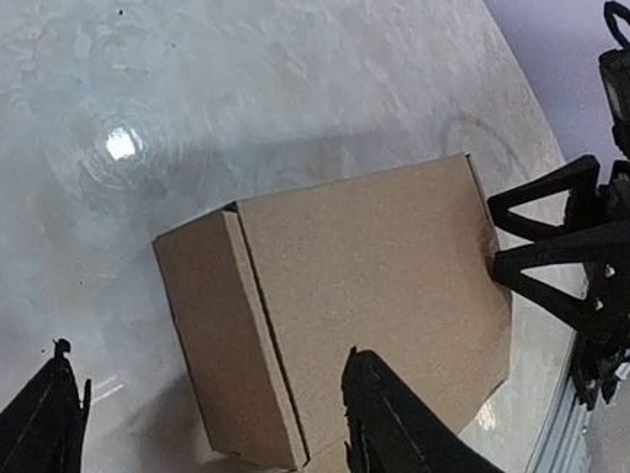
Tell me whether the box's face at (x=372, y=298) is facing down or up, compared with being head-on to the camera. Up
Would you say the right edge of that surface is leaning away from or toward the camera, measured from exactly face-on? Away from the camera
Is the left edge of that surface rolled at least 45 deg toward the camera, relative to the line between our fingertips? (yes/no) No
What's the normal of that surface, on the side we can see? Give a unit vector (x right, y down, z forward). x=0.71, y=-0.18, z=-0.68
